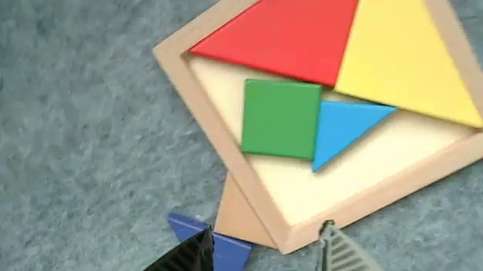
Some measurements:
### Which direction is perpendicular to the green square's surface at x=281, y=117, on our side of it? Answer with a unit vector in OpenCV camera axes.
(-0.10, 0.11, -0.99)

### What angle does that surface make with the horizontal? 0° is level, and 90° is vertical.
1°.

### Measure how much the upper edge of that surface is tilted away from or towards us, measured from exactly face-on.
Towards by 3°.

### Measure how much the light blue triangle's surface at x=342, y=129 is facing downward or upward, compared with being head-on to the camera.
Down by 5°.

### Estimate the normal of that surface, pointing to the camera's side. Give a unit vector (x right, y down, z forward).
(-0.12, 0.10, -0.99)

